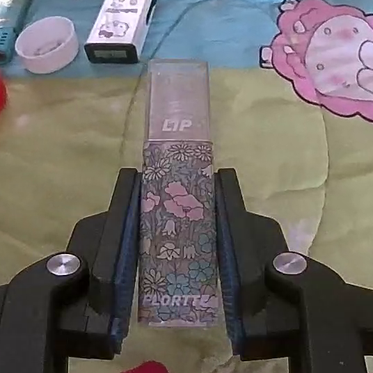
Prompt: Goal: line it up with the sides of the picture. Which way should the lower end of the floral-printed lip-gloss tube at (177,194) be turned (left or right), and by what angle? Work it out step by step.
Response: Ends: lower (177,327); upper (177,60)
Result: 0°

